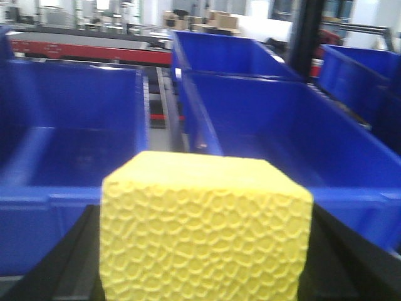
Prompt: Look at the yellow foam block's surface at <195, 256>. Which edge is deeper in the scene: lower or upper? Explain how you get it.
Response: Normal (right, down, forward): x=0.07, y=0.31, z=-0.95
Result: Lower

